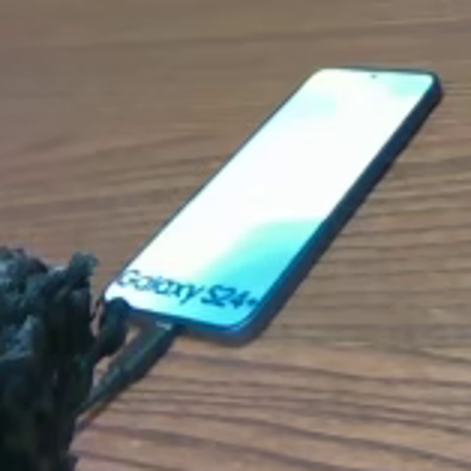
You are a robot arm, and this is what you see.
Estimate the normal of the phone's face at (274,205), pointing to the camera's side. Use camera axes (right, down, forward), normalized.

[-0.37, -0.73, -0.57]

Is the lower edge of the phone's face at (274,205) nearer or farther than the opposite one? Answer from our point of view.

Nearer

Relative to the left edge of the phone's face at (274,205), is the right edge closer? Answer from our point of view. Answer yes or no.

Yes

